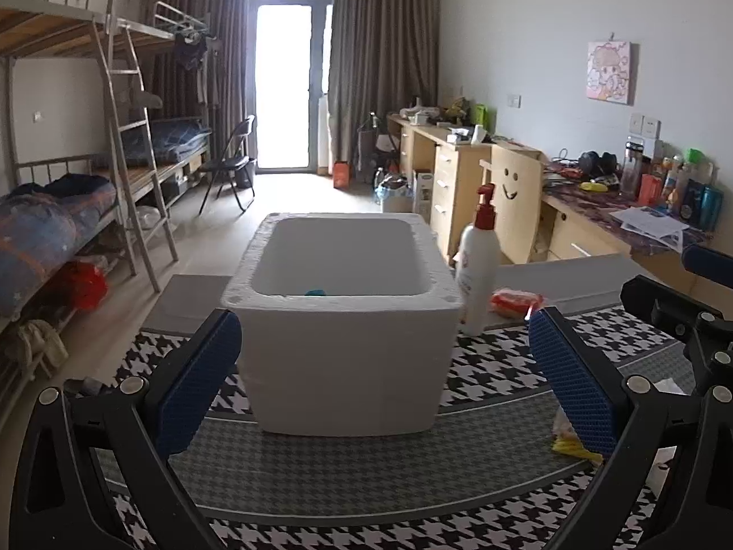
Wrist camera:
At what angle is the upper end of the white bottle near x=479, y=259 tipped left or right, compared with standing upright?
Left by 5 degrees
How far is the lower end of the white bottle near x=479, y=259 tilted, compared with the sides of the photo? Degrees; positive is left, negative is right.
6
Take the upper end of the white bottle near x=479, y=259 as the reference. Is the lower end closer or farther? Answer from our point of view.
Farther
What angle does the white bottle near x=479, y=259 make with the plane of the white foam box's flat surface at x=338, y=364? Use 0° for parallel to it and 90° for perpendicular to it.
14 degrees
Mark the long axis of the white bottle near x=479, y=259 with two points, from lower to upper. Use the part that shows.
x=470, y=335 and x=485, y=183
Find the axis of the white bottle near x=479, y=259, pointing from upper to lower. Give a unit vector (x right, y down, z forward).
x=-0.03, y=0.95, z=0.31
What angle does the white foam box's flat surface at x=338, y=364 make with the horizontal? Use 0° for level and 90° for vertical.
89 degrees
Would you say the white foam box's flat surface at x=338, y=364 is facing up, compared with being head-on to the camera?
No
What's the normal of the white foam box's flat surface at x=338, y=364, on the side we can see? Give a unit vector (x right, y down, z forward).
x=0.05, y=0.53, z=-0.85
